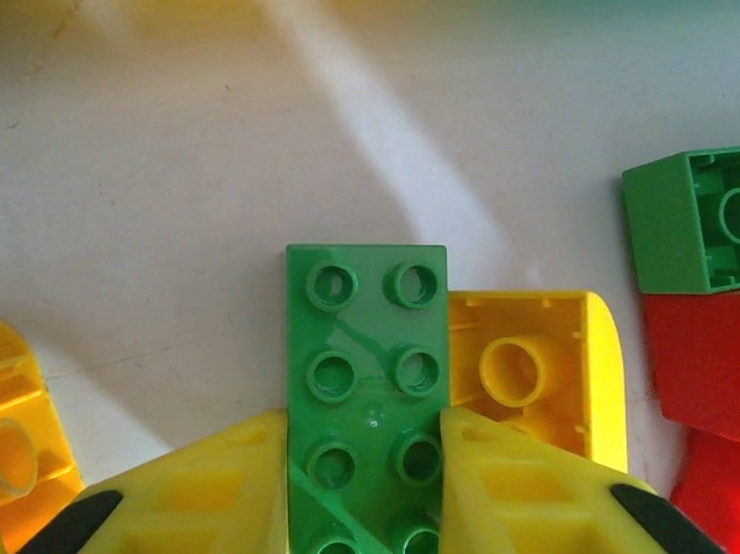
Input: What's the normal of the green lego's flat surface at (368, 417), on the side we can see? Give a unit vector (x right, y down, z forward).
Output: x=0.15, y=-0.07, z=-0.99
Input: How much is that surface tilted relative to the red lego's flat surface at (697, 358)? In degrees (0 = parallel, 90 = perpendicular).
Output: 87 deg
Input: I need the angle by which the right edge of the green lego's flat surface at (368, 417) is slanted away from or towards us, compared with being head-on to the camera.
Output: away from us by 9 deg
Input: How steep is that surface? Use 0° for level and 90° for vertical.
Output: 6 deg
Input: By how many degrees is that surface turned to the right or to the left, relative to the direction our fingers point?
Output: to the right by 10 deg
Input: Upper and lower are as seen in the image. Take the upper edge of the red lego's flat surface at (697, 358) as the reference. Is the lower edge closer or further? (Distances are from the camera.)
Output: further
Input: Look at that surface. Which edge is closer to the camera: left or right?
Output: the right edge
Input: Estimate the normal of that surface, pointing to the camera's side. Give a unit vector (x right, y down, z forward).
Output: x=-0.97, y=0.12, z=-0.21
